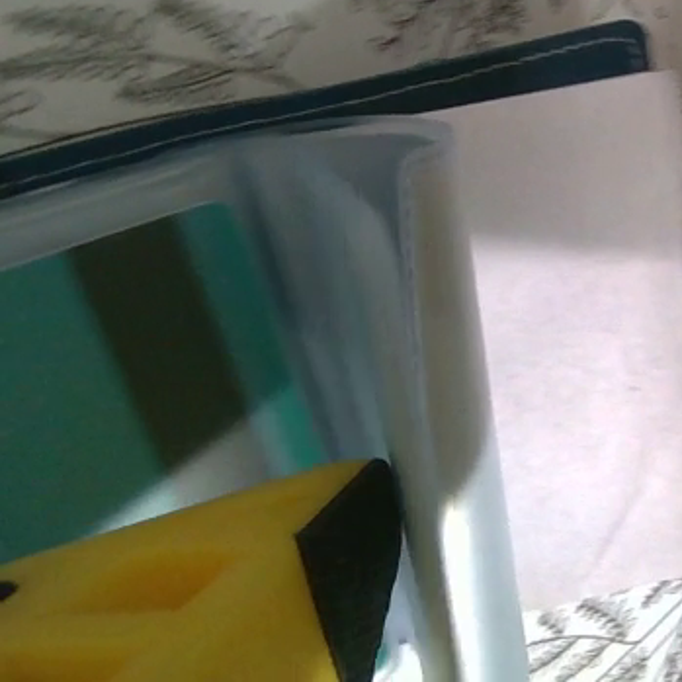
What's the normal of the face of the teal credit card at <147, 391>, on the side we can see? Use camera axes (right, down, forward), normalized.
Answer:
x=0.40, y=0.25, z=-0.88
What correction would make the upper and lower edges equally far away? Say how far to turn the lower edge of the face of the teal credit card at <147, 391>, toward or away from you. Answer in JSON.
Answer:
{"turn": "toward", "degrees": 18}
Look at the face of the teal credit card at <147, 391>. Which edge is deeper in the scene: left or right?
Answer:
the right edge
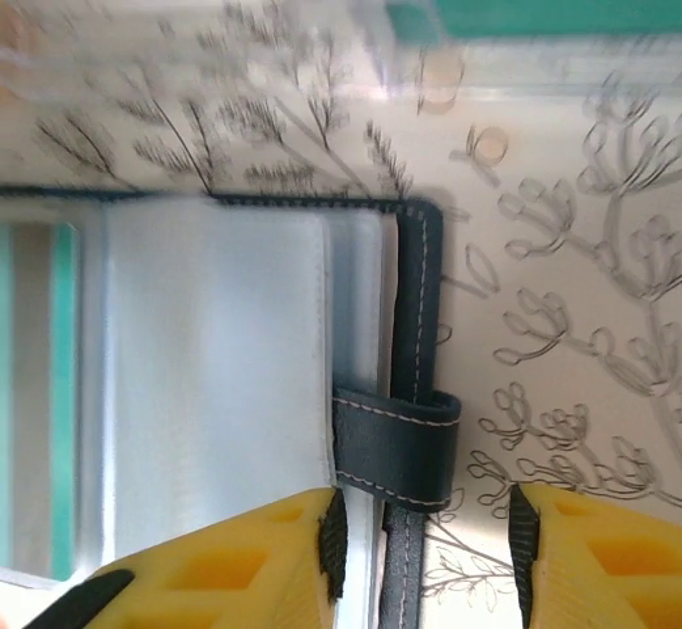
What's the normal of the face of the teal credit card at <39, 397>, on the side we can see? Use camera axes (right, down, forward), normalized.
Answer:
x=-0.38, y=0.06, z=-0.92
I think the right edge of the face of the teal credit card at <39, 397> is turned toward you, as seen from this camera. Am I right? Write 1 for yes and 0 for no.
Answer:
1
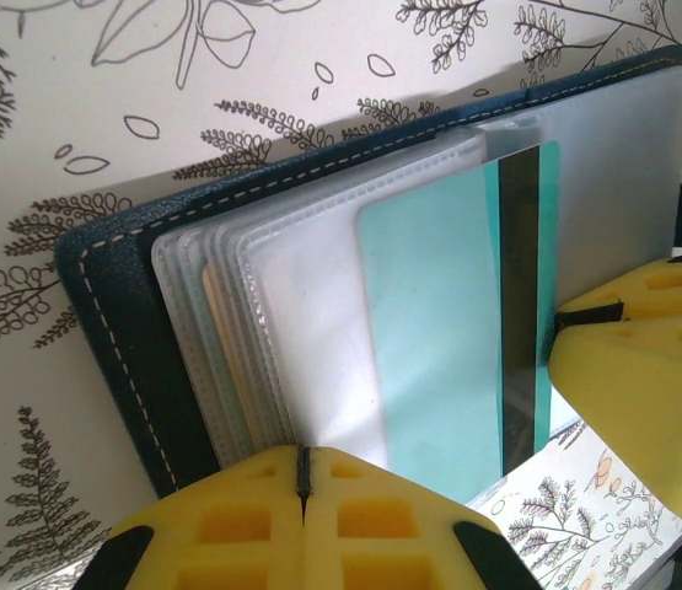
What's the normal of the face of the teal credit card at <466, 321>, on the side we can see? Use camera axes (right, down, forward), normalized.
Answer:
x=0.60, y=0.23, z=-0.77
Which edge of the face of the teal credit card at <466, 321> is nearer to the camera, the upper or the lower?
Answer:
the upper edge
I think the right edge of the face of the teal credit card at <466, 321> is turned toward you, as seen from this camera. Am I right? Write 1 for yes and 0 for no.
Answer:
0
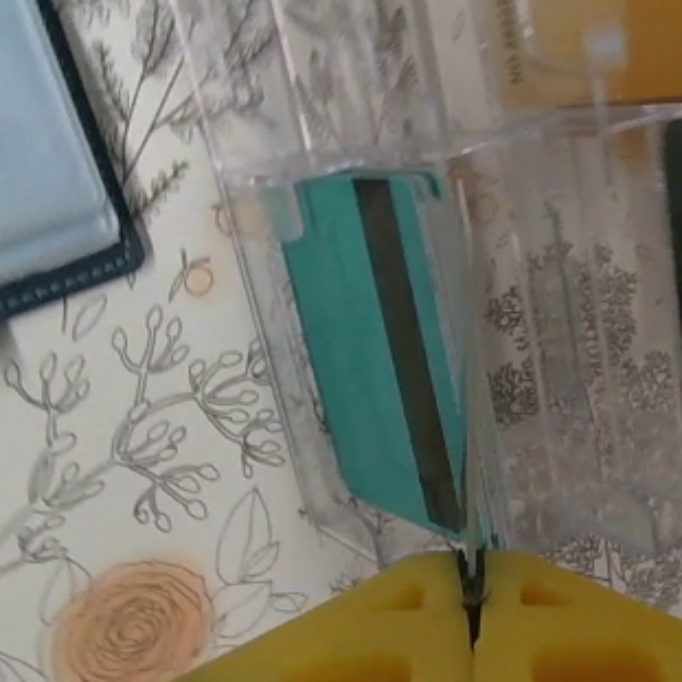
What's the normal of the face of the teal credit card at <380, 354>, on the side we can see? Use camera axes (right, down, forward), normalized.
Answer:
x=-0.78, y=0.37, z=-0.51
